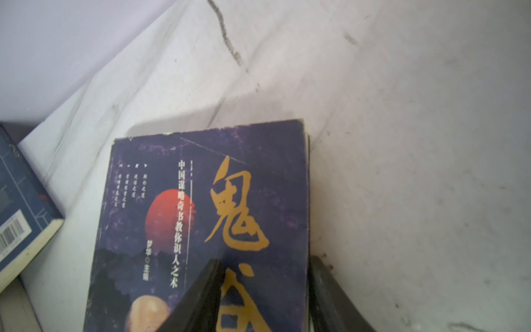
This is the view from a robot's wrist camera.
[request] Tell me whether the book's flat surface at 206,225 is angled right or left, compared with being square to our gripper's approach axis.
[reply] Left.
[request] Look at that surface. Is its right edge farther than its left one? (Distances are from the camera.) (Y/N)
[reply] N
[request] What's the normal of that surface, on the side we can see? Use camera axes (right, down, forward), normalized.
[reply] (-0.34, -0.12, -0.93)
